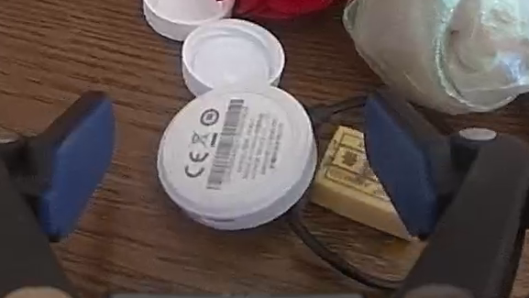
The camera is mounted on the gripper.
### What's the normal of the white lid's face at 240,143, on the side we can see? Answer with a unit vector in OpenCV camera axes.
x=-0.17, y=0.15, z=-0.97

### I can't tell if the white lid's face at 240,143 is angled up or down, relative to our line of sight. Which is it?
Down

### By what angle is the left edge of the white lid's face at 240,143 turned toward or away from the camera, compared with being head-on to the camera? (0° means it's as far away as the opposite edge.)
Away by 12 deg

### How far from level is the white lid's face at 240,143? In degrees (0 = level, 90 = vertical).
47 deg

